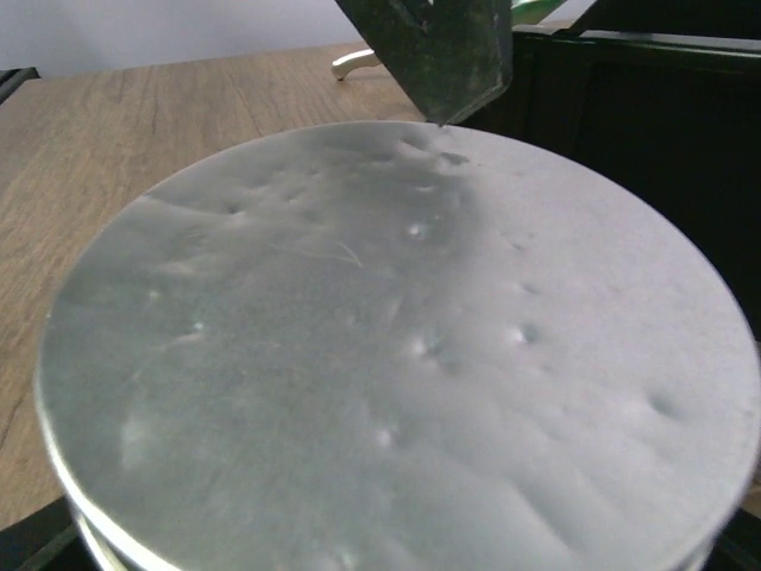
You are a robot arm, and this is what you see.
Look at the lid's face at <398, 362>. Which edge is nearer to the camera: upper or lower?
The lower edge.
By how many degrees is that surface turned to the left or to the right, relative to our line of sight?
3° to the right.
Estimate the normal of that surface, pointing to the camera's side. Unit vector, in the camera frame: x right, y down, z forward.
[0.01, -0.74, -0.67]
